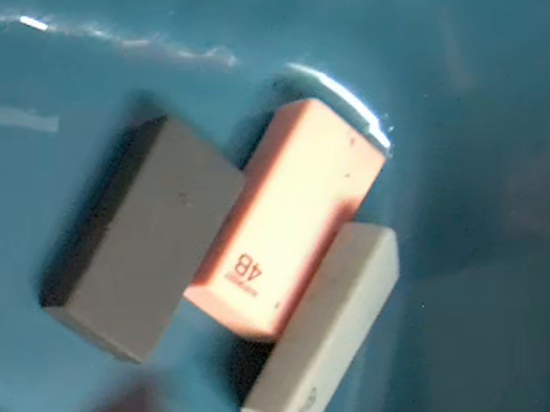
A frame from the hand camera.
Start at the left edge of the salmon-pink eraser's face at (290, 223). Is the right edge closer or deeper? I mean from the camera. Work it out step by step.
Normal (right, down, forward): x=0.69, y=-0.07, z=-0.72
Result: Deeper.
